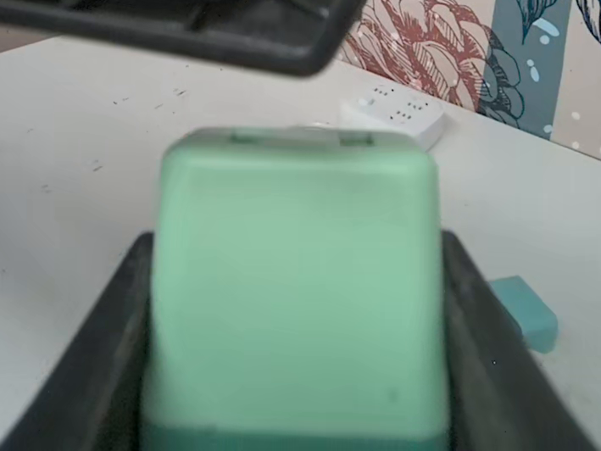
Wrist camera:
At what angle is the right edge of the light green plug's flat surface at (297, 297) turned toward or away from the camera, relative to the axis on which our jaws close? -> 2 degrees toward the camera
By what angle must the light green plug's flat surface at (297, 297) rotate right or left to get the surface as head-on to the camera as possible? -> turn it 2 degrees right
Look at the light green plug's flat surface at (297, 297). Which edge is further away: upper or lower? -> the lower edge
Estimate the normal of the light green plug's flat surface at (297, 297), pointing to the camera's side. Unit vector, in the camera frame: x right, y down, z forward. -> [-0.02, 0.24, -0.97]
